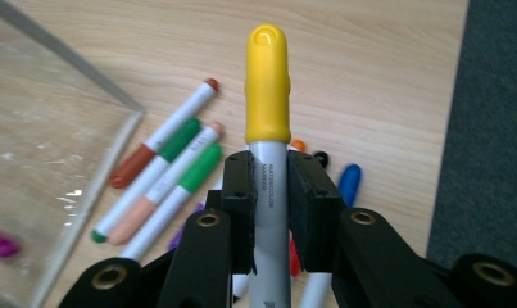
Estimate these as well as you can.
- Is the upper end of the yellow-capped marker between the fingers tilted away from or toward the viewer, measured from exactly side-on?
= Away from the viewer.
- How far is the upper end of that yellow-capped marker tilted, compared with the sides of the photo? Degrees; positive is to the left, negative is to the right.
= 1
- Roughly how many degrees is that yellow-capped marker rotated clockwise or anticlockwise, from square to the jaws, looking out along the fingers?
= 0 degrees.
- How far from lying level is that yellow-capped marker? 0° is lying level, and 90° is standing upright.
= 13 degrees.
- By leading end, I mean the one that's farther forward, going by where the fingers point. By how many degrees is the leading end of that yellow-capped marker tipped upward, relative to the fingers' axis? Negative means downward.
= 65
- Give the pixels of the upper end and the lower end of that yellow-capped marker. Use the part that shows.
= [266, 23] and [268, 143]
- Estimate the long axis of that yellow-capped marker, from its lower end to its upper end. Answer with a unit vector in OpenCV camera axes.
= (-0.01, -0.99, 0.13)
